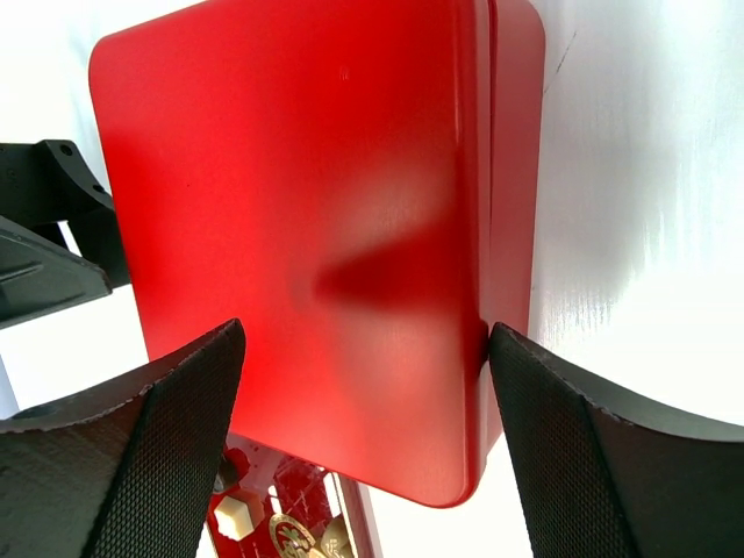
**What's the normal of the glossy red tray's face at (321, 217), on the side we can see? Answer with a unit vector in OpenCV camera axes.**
x=-0.52, y=0.27, z=-0.81

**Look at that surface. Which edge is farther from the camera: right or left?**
left

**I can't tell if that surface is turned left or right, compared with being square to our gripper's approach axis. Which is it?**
left

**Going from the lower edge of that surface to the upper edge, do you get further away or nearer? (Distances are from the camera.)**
nearer

